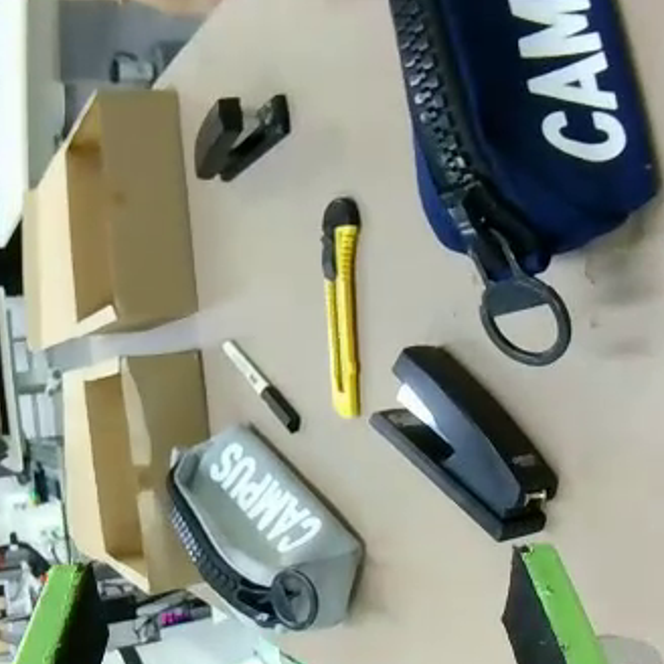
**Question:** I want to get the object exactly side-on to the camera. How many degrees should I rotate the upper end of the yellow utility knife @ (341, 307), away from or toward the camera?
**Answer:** turn it away from the camera by 6 deg

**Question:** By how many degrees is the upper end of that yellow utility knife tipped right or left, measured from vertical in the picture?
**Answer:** left by 3 deg

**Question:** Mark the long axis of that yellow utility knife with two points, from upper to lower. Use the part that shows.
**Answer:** (336, 199) and (345, 416)

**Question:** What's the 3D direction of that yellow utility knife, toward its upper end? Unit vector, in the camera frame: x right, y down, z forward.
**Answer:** x=-0.04, y=-0.99, z=-0.13

